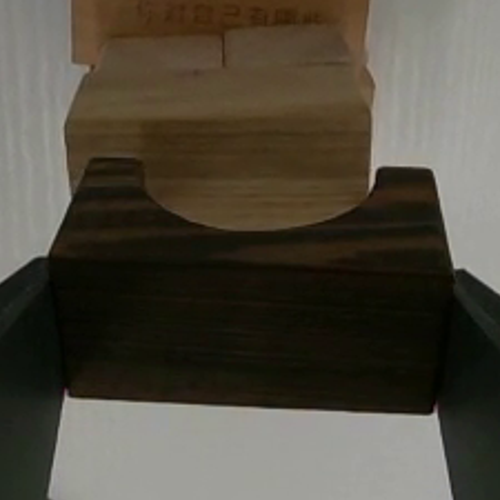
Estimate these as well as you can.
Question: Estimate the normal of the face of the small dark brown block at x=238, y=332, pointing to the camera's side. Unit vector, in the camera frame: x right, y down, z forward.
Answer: [-0.07, 0.58, -0.81]

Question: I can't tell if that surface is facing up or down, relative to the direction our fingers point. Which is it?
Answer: up

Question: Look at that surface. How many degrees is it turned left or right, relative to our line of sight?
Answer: left by 6°

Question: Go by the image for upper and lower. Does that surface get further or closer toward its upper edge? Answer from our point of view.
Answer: closer

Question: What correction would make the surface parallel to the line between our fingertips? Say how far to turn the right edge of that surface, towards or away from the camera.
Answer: turn it away from the camera by 4°

